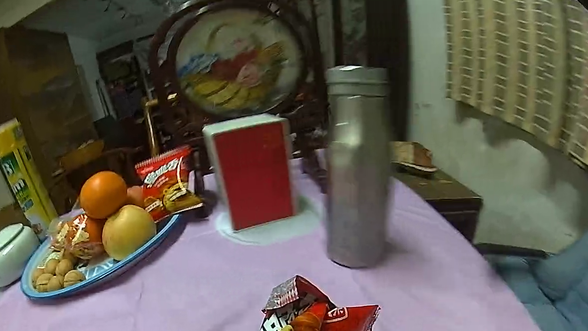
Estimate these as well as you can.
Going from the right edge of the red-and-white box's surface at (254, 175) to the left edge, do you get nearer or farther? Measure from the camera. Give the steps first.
Normal (right, down, forward): (0.36, 0.26, -0.89)
Result: nearer
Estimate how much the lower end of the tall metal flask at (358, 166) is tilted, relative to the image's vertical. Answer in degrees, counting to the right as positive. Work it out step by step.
Ends: lower (354, 268); upper (354, 65)
Result: 0
